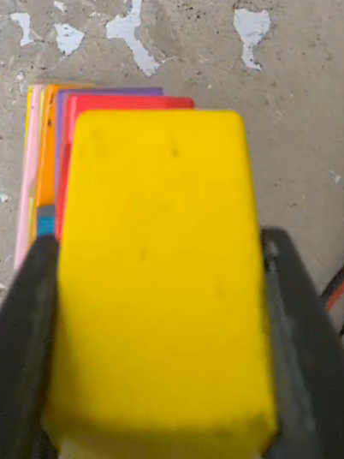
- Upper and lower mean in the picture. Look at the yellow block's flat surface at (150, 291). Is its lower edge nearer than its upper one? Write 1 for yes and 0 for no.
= 1
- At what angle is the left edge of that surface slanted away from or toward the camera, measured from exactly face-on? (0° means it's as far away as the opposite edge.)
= Toward the camera by 3°
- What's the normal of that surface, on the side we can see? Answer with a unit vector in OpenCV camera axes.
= [0.08, -0.35, -0.93]
